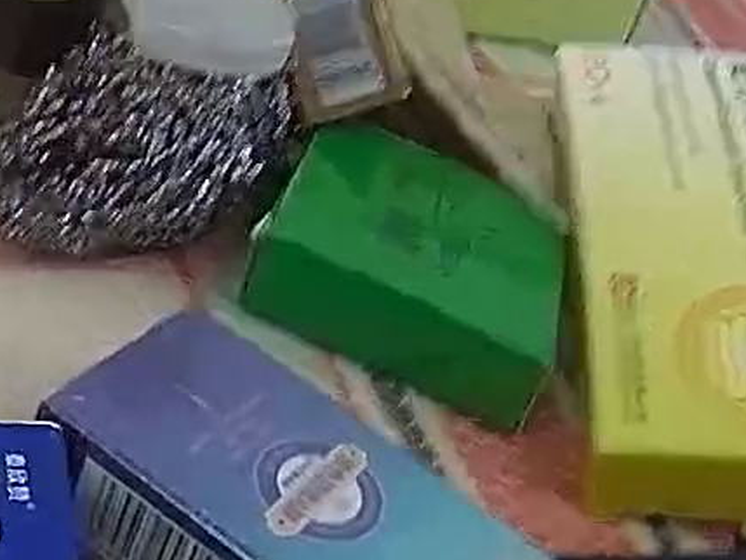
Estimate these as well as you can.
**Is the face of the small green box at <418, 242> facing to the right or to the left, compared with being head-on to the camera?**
Right.

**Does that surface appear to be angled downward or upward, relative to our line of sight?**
Up.

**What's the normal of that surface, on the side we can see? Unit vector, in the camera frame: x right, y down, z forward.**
[0.35, -0.74, -0.57]

